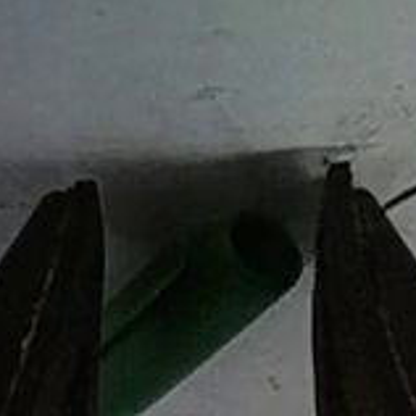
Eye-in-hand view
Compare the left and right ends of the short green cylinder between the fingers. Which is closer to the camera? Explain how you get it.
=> Ends: right (281, 223); left (87, 402)
Axis, left to right (right, down, forward): x=0.64, y=-0.68, z=-0.37
Result: Right.
